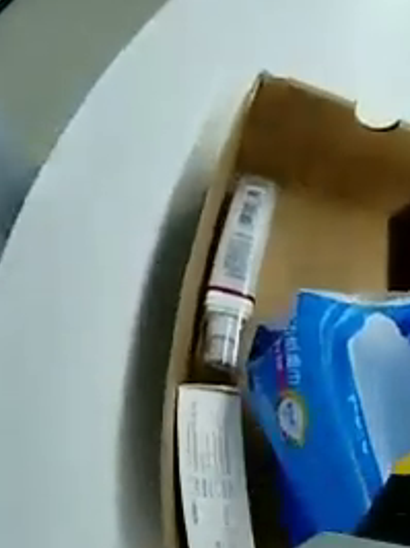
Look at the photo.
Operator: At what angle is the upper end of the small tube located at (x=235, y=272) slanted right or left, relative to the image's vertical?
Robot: 13° right
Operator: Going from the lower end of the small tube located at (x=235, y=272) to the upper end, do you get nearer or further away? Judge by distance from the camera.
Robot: further away
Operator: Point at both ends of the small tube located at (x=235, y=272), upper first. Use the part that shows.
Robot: (x=261, y=179) and (x=217, y=367)
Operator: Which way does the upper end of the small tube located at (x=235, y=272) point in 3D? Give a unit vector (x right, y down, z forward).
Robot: (0.26, -0.89, 0.38)
